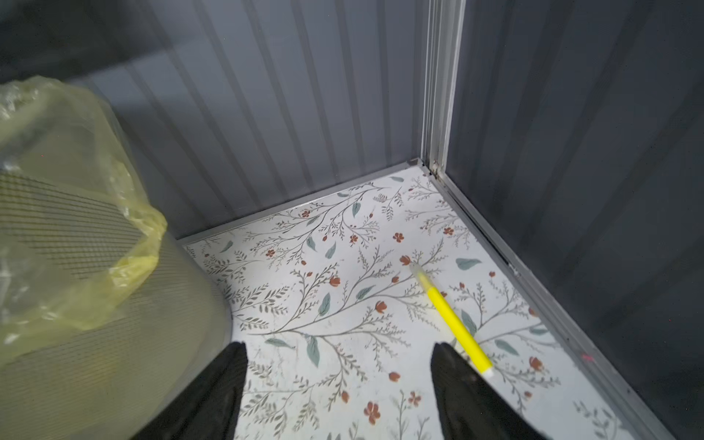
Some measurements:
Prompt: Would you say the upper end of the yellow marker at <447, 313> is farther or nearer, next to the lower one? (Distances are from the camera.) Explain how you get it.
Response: Ends: upper <412, 264>; lower <491, 376>
Axis, lower to upper (right, down, forward): x=-0.40, y=-0.63, z=0.67
Result: farther

